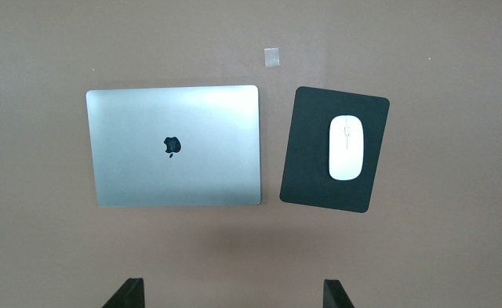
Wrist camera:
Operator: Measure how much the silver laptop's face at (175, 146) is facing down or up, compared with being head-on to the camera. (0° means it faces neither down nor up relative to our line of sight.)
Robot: 5° down
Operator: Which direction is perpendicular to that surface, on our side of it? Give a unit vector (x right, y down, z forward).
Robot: (-0.05, 0.11, -0.99)
